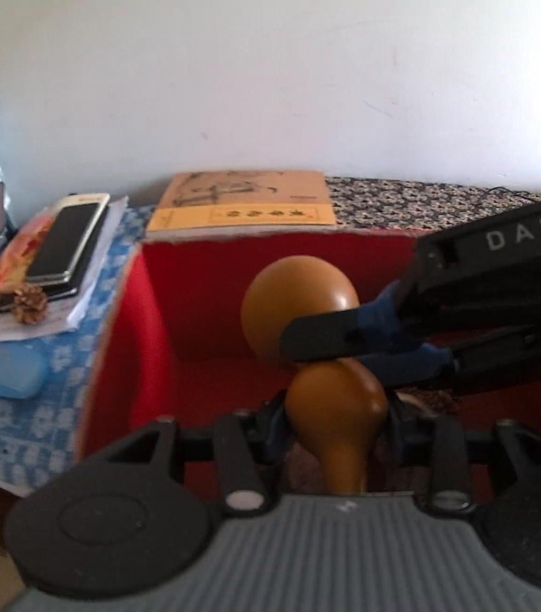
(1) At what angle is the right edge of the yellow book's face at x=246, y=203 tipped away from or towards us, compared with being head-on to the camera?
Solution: Towards by 6 deg
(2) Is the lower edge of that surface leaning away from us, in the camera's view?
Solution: No
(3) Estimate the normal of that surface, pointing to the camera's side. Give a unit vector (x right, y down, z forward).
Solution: [-0.03, -0.70, -0.71]
